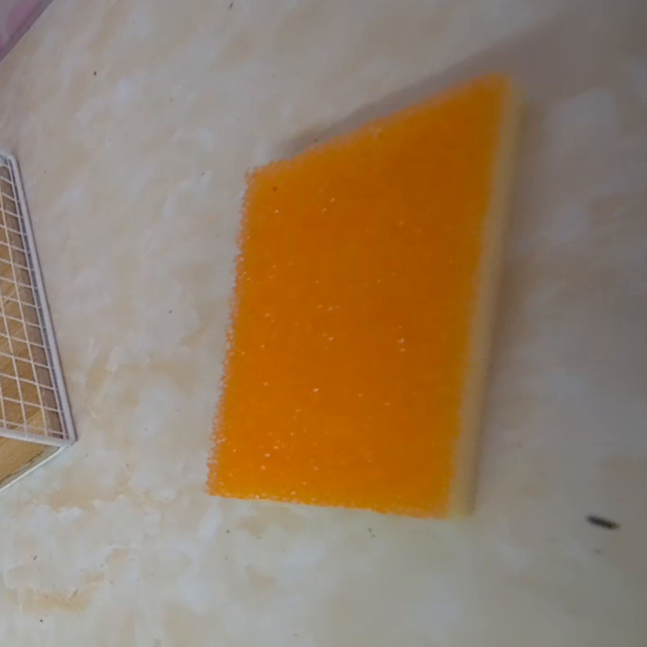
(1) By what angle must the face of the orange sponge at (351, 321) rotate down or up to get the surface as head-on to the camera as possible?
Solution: Turn it down by 17°
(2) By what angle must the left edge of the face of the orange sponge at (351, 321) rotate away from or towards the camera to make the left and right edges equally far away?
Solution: Turn it towards the camera by 22°
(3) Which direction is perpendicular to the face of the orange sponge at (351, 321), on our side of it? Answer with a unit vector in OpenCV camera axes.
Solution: (-0.40, -0.27, -0.88)
